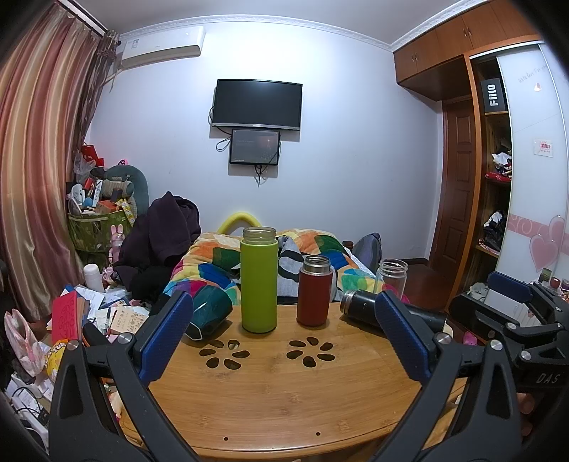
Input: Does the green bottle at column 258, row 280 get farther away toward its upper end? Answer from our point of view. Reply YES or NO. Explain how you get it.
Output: Ends: upper column 260, row 227; lower column 257, row 333
Axis, lower to upper (right, down, forward): x=0.06, y=-0.98, z=-0.17
Result: NO
